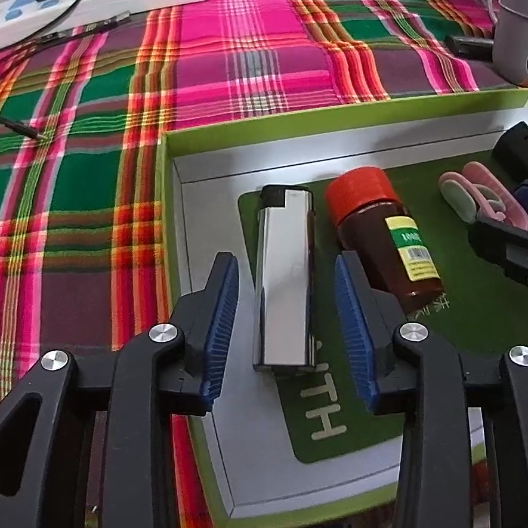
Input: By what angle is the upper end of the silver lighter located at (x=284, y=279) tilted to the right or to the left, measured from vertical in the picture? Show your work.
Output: Ends: upper (x=286, y=184); lower (x=283, y=372)
Result: 1 degree right.
